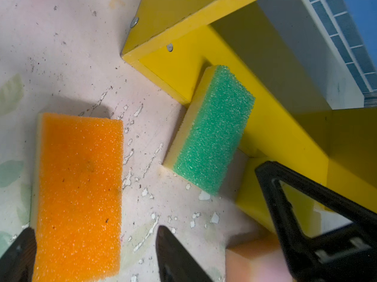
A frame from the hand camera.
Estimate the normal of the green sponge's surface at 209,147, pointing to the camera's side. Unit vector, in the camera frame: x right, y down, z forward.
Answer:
x=0.68, y=0.08, z=-0.73
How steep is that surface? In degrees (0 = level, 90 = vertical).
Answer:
10°
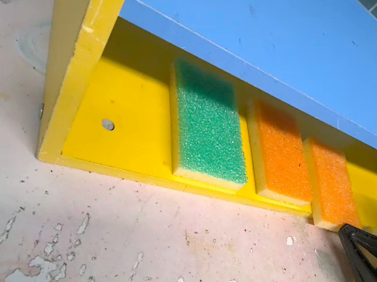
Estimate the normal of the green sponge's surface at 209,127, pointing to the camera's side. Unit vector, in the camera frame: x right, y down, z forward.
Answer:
x=0.45, y=-0.51, z=-0.73
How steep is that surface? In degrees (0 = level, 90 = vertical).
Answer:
2°
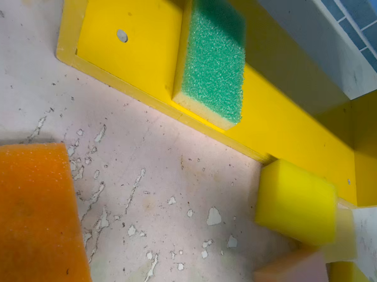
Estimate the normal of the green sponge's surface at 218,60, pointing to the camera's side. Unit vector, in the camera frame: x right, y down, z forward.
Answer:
x=0.61, y=-0.32, z=-0.73
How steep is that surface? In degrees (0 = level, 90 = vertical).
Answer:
2°
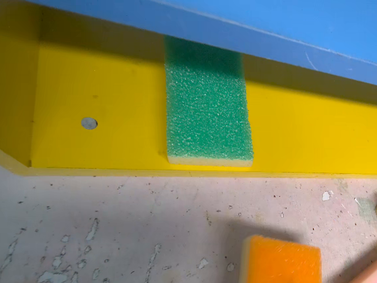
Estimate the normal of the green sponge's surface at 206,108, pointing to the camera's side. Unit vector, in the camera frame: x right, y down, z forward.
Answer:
x=-0.05, y=-0.48, z=-0.88
